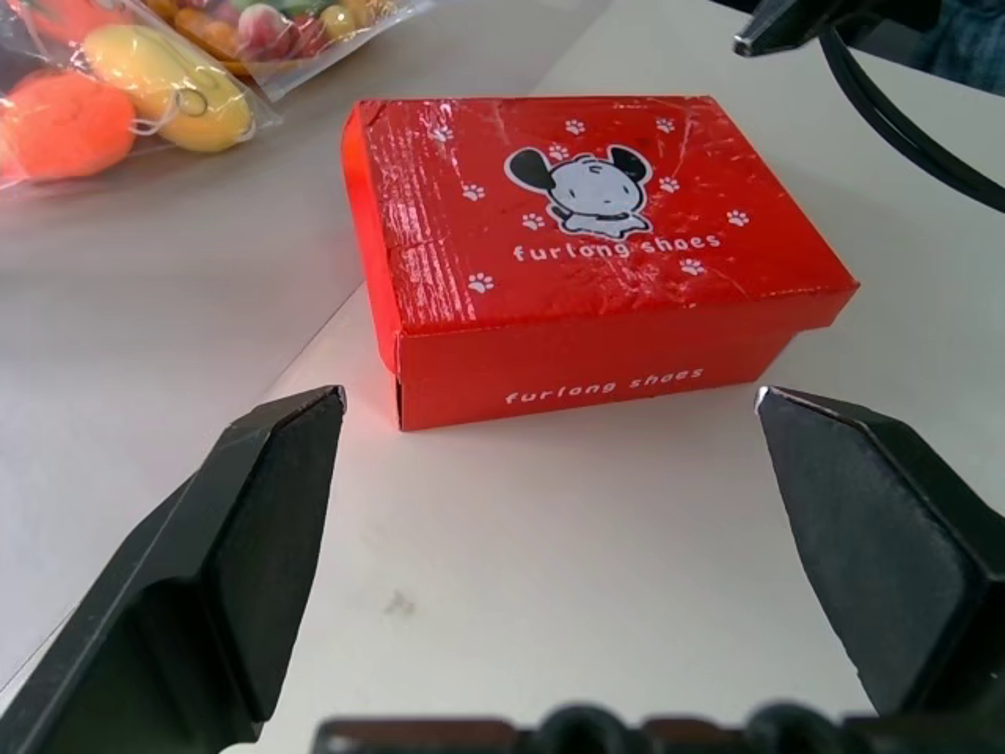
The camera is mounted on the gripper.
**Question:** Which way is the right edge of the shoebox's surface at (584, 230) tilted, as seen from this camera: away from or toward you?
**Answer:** Away

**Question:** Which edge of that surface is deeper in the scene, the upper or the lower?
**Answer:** Upper

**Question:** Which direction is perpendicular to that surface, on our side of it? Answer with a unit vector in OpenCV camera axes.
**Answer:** x=0.11, y=-0.57, z=-0.81

